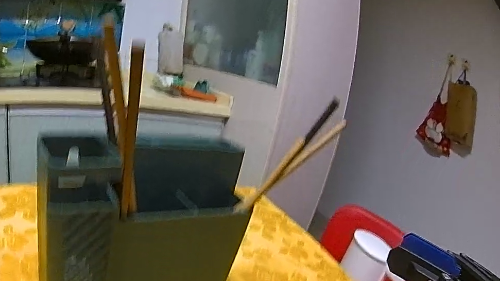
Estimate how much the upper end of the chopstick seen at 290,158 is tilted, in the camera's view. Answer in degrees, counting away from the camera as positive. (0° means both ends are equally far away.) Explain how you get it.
Ends: upper 337,99; lower 238,215
Axis, lower to upper (right, down, forward): x=0.62, y=-0.75, z=-0.22
Result: -11
